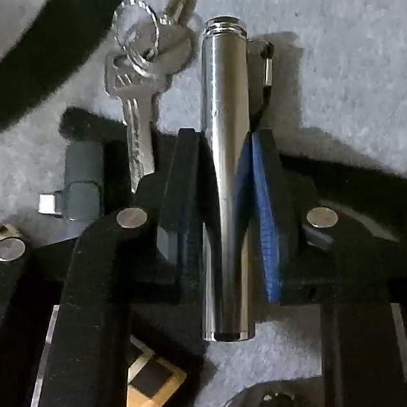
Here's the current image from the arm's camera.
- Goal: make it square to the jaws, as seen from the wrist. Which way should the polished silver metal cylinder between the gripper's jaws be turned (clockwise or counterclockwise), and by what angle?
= 0 degrees
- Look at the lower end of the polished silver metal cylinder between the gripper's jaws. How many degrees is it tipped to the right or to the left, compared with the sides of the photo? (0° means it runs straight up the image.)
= 0 degrees
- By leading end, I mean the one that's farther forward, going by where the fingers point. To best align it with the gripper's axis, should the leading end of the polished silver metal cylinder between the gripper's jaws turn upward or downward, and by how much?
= turn it down by 47 degrees
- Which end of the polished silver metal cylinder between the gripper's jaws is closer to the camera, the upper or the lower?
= lower
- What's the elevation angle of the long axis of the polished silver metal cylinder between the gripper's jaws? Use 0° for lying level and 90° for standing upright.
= 3 degrees
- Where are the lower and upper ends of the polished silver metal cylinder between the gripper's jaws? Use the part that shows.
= column 226, row 341 and column 225, row 16
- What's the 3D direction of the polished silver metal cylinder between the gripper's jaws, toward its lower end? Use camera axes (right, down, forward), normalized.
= [-0.01, 1.00, -0.09]
